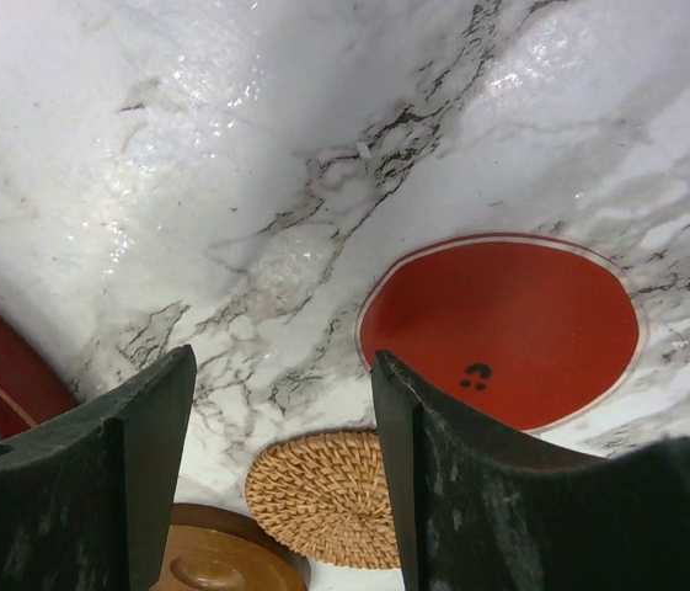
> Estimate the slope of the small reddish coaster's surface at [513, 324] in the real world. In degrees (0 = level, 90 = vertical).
0 degrees
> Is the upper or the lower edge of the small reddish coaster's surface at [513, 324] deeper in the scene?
lower
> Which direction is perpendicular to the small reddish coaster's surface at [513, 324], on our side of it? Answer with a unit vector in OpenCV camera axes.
x=-0.06, y=0.56, z=-0.83
